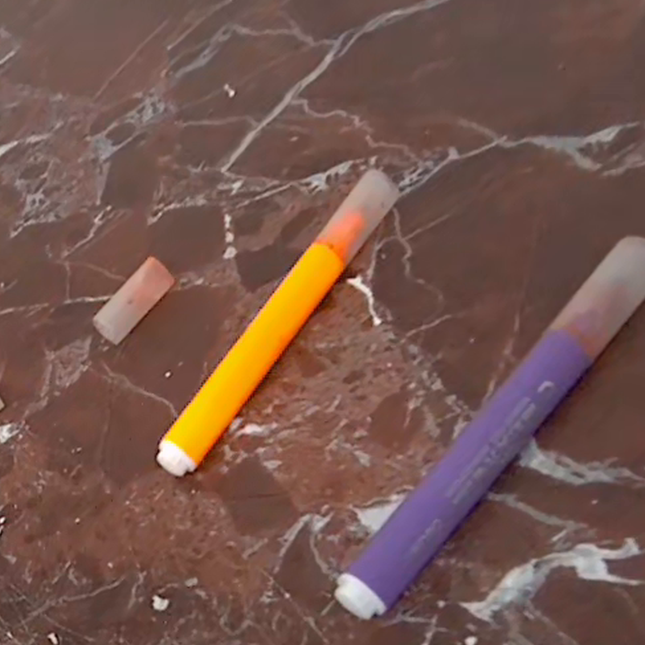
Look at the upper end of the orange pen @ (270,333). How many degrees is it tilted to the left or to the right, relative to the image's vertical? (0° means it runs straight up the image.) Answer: right by 37°
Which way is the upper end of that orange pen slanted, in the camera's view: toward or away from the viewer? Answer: away
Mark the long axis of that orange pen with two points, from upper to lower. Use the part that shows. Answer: (388,177) and (166,471)
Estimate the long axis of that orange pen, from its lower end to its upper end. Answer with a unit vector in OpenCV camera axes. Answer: x=0.52, y=-0.71, z=0.47
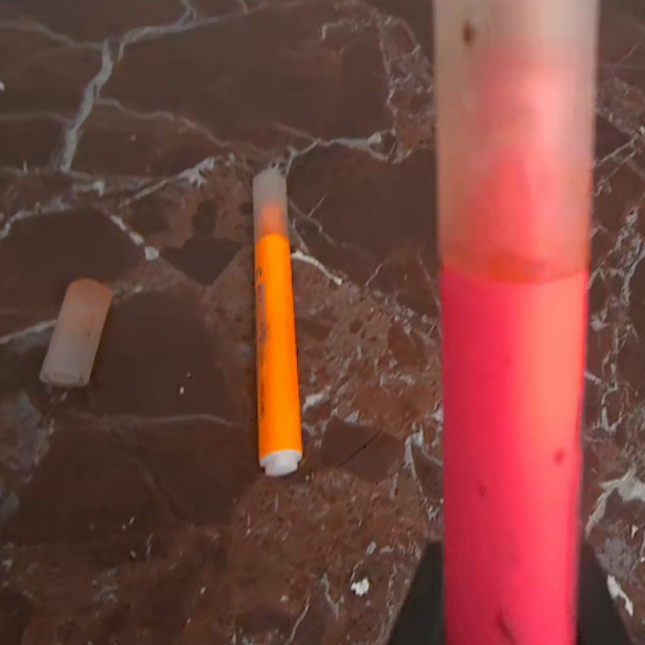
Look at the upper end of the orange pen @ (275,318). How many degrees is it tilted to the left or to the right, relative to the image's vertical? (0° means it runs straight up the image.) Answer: left by 2°
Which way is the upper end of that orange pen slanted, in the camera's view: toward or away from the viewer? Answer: away
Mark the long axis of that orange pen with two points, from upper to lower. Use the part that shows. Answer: (269,168) and (281,475)
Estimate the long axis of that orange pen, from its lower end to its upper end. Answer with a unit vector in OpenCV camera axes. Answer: x=-0.09, y=-0.89, z=0.44
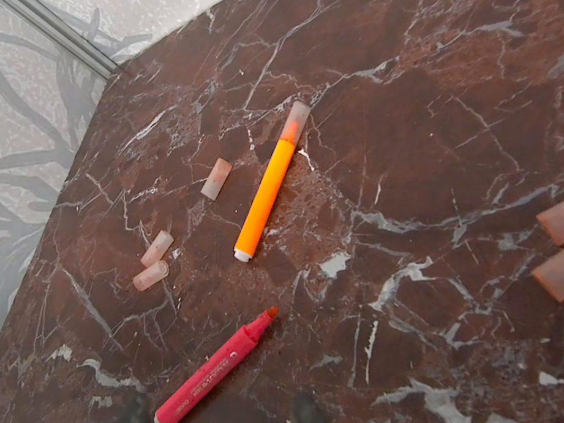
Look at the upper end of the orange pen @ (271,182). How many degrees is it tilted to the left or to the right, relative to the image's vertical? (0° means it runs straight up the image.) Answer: right by 22°
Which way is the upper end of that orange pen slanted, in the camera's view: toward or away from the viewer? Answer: away
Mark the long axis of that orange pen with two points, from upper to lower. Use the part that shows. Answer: (303,103) and (240,260)
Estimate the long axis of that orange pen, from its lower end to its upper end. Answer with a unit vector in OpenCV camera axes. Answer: x=0.37, y=-0.90, z=0.23
